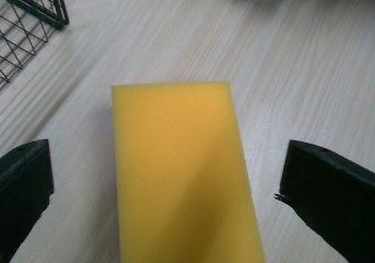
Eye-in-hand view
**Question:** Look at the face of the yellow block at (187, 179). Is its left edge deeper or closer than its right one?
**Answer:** Closer.

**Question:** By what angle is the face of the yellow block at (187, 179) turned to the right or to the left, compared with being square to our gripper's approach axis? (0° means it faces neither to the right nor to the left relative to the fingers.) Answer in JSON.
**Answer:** {"direction": "right", "degrees": 5}

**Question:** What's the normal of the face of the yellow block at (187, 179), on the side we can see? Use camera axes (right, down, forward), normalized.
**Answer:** x=0.24, y=-0.28, z=-0.93

